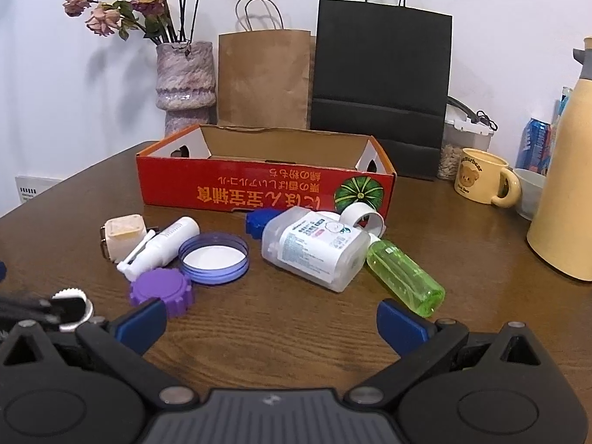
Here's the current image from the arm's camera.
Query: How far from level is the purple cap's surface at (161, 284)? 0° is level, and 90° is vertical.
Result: 1°
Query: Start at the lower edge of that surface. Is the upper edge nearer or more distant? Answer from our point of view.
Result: more distant
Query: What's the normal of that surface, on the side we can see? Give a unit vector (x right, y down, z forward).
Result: [0.08, -0.89, -0.45]
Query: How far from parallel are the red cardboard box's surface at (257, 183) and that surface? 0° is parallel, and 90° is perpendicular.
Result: 87°
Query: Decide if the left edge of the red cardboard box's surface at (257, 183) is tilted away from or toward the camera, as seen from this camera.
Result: away from the camera
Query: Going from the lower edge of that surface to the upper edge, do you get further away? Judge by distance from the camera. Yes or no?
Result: no
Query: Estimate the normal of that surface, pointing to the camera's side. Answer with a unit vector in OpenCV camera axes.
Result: [-0.10, 0.49, -0.86]
